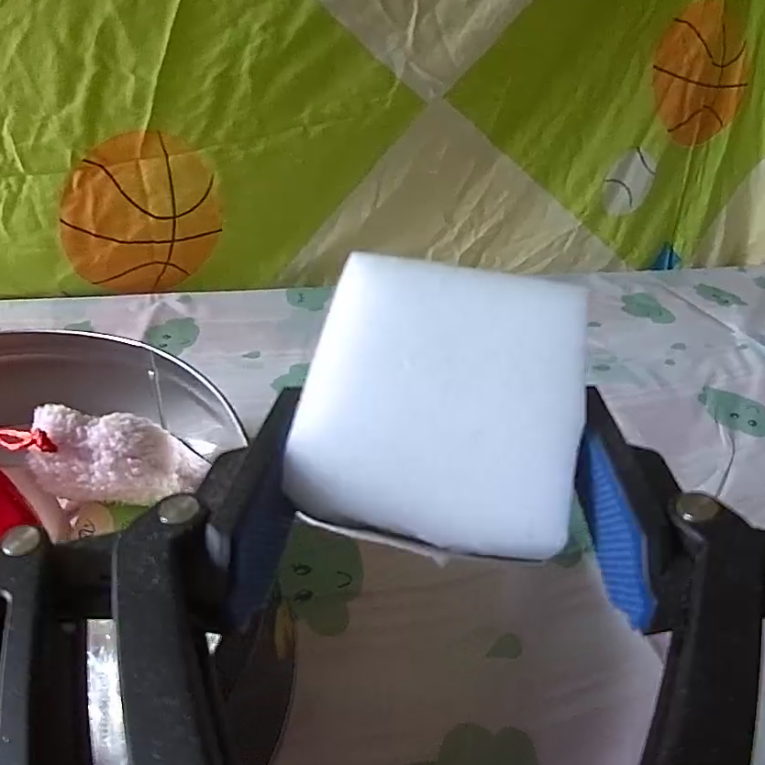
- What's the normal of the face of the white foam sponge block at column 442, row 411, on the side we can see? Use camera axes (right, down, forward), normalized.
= x=-0.03, y=-0.40, z=-0.92
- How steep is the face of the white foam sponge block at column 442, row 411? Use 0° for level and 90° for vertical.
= 35°
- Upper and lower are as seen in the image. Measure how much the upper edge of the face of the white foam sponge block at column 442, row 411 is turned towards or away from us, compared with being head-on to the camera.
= 21° away from us
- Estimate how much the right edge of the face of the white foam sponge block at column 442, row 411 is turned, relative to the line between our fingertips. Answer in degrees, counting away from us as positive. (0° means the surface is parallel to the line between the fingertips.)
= 2
